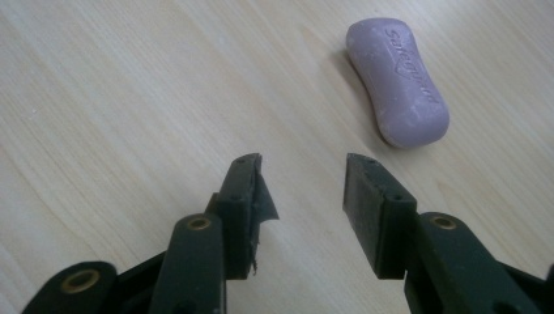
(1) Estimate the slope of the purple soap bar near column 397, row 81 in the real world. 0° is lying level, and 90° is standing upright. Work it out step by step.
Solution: Ends: lower column 424, row 145; upper column 368, row 15
Axis, upper to lower (right, down, forward): [0.28, 0.94, -0.22]
Up: [0.30, -0.30, -0.91]
Result: 0°
